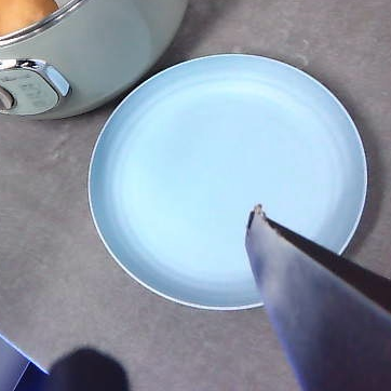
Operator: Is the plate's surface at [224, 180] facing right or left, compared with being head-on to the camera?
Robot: left
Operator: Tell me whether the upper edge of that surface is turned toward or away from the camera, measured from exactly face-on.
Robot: away
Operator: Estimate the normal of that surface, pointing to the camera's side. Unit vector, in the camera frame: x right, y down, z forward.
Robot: x=-0.20, y=-0.31, z=-0.93
